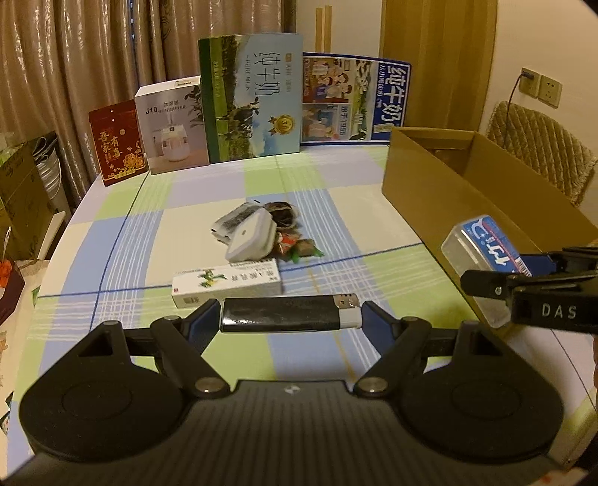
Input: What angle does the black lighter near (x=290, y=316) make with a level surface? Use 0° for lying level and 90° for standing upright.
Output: 1 deg
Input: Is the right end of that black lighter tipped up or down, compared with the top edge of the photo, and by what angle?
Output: 2 deg up
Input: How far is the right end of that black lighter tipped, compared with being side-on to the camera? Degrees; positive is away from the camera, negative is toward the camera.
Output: 1
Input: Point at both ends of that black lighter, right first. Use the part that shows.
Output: (x=362, y=312) and (x=219, y=316)
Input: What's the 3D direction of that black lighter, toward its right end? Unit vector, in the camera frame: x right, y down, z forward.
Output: (1.00, -0.02, 0.05)
